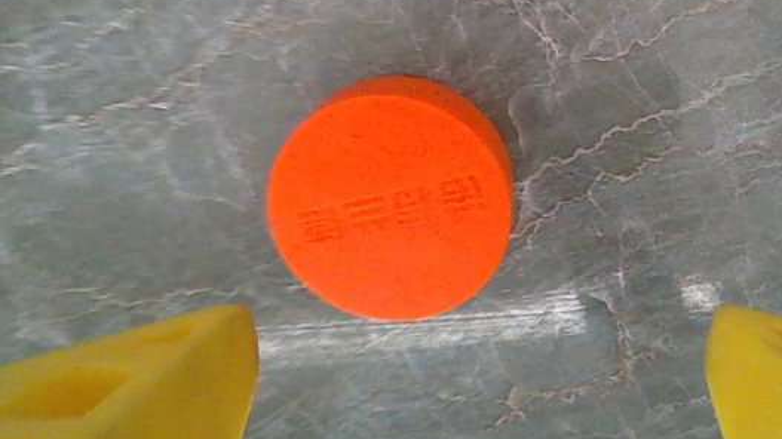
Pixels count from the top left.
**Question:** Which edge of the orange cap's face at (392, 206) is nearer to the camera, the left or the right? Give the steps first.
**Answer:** Normal (right, down, forward): [-0.18, 0.41, -0.90]
Result: the right edge

